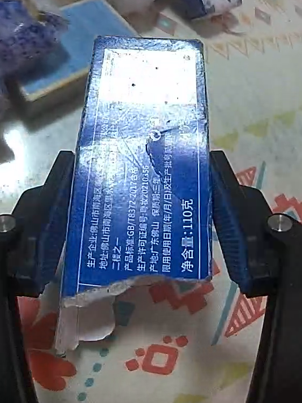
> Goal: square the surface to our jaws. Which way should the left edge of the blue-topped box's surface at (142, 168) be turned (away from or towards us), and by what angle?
Turn it away from us by 3°.
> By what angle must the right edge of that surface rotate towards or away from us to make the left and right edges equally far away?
Turn it towards us by 4°.
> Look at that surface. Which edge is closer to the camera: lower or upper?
The lower edge.
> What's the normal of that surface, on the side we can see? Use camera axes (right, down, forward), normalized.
x=0.09, y=-0.32, z=-0.94
